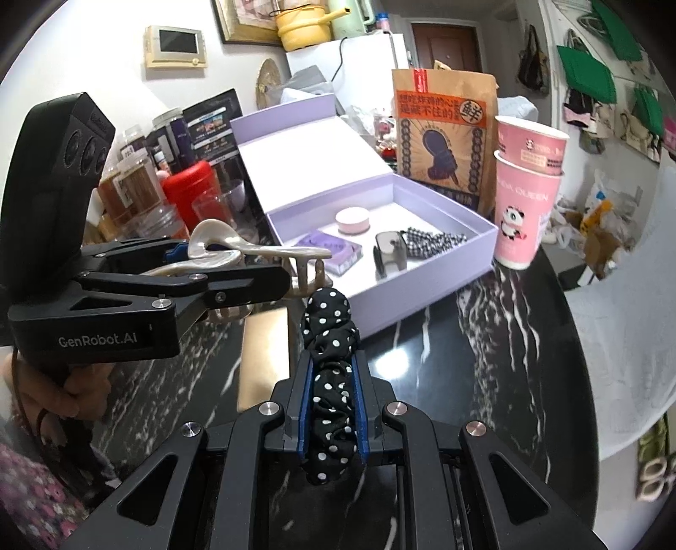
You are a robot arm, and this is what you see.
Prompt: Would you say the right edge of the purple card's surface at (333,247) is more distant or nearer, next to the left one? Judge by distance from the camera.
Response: Nearer

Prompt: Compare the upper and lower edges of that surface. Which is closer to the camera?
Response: The lower edge

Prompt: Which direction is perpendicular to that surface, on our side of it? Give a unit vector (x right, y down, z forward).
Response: x=-0.18, y=-0.73, z=-0.66

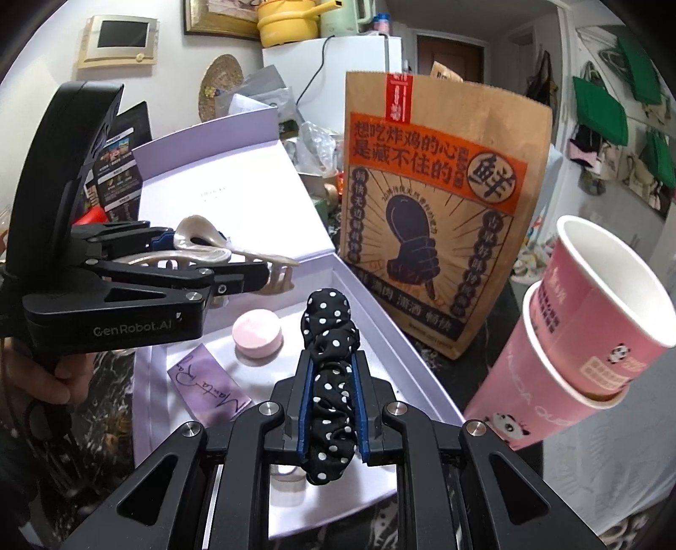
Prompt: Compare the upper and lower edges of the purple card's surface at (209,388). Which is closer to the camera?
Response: The lower edge

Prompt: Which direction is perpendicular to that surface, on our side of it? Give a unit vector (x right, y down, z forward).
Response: x=-0.04, y=-0.76, z=-0.65

